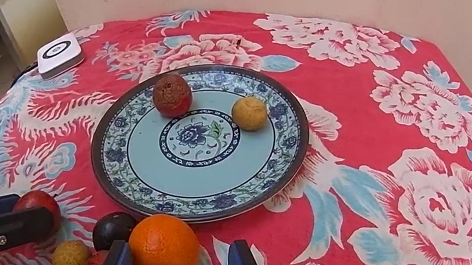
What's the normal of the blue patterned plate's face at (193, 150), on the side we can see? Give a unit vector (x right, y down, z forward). [-0.04, -0.71, -0.70]
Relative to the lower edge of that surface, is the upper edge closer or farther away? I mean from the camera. farther away
